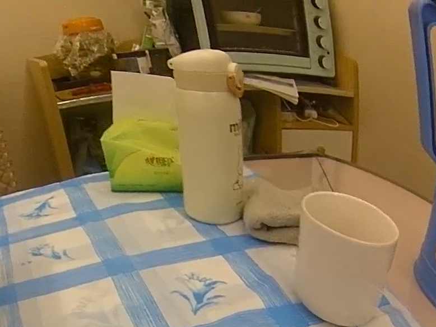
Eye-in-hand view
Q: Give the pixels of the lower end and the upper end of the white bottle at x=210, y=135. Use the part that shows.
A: x=213, y=224 and x=201, y=49
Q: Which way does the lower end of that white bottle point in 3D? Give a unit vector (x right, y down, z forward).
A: x=-0.02, y=0.94, z=0.34
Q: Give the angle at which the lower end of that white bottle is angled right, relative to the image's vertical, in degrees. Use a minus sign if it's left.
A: 4
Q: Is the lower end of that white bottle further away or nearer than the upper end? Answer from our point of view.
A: further away
